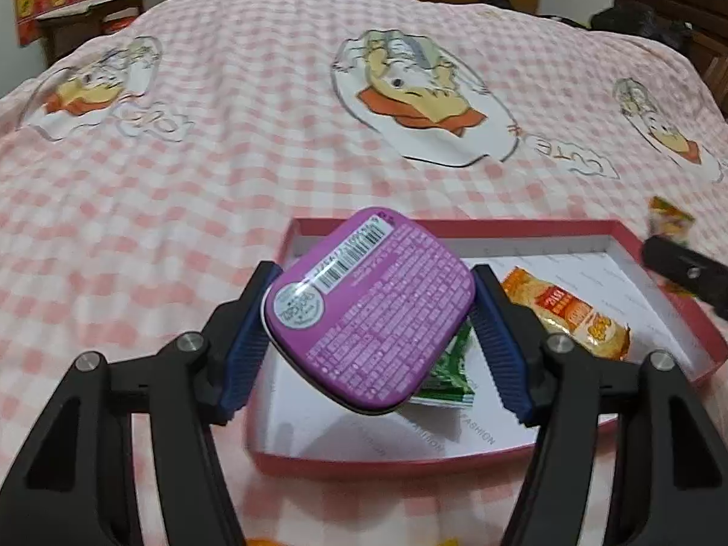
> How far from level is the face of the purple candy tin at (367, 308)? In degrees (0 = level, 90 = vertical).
13 degrees
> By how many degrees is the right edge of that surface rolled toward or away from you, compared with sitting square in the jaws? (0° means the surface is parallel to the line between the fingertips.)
11 degrees away
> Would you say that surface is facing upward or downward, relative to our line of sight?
up
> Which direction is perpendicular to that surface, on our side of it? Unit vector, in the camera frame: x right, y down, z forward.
[0.18, -0.47, -0.86]
